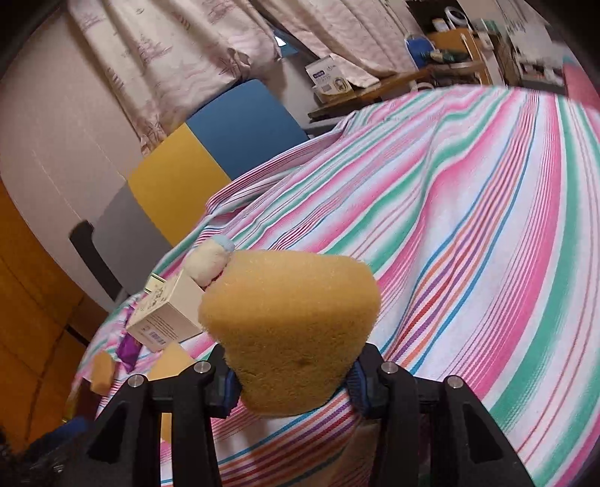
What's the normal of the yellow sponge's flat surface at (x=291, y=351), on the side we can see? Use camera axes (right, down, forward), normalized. [0.11, 0.46, -0.88]
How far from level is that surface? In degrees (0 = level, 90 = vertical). 87°.
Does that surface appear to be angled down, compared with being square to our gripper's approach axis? Yes.
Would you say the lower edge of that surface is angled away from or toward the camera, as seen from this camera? Away from the camera.
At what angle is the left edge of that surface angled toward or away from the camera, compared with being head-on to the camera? 8° toward the camera.
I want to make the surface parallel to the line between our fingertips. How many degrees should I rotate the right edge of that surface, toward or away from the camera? Turn it 5° toward the camera.
